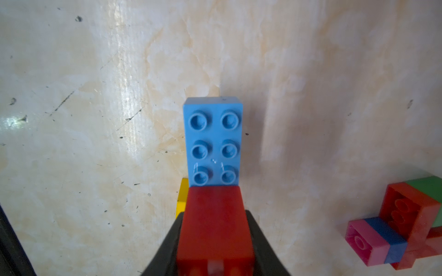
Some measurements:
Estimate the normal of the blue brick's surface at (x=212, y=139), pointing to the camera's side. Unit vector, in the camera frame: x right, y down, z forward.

(0.09, 0.35, -0.93)

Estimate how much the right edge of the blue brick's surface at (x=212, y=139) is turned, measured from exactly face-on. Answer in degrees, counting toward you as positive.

-2

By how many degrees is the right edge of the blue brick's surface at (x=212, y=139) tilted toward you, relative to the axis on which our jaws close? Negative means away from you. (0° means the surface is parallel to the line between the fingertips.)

-4

